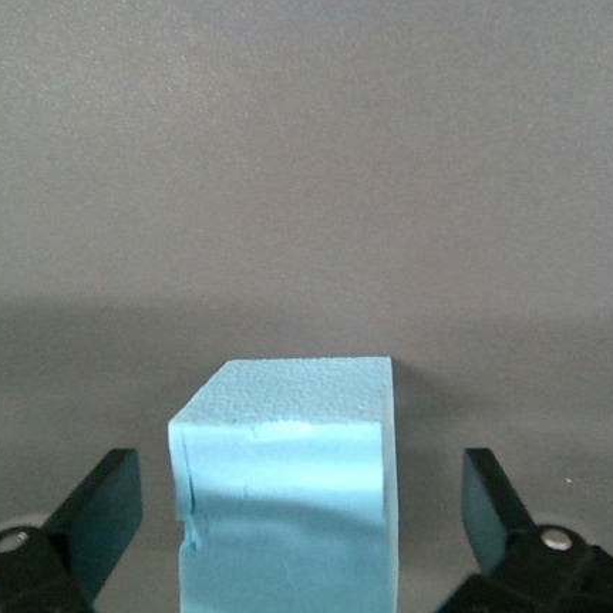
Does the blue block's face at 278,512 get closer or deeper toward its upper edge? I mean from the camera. Closer.
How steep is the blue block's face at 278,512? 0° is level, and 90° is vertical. 3 degrees.
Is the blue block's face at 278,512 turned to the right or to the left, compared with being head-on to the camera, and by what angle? To the left by 11 degrees.
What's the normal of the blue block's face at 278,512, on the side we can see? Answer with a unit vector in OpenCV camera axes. x=-0.13, y=0.16, z=-0.98
